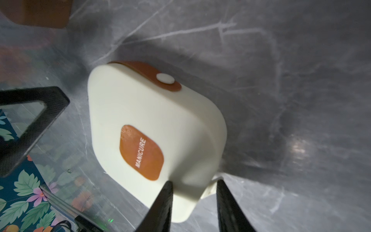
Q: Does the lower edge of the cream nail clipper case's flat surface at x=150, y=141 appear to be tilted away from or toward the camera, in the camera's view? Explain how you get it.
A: Normal (right, down, forward): [-0.39, 0.37, -0.85]
Result: Away
